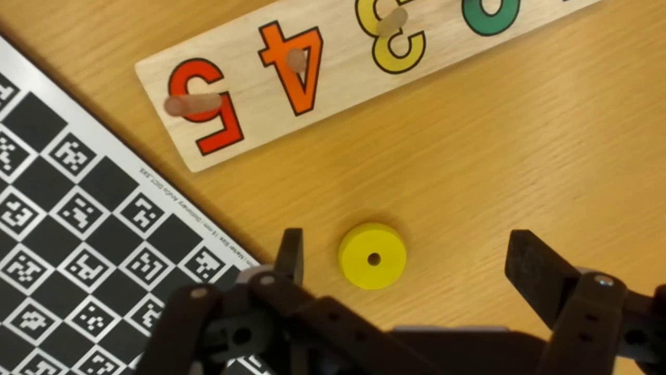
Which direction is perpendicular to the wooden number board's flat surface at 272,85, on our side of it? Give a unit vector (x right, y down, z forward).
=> x=0.08, y=0.24, z=-0.97
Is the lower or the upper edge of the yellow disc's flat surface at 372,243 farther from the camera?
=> lower
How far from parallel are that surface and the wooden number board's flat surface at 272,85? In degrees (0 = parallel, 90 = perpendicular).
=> 0°
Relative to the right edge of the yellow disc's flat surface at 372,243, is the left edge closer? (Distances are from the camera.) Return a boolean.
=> true
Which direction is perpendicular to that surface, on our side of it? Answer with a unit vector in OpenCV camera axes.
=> x=0.08, y=0.24, z=-0.97
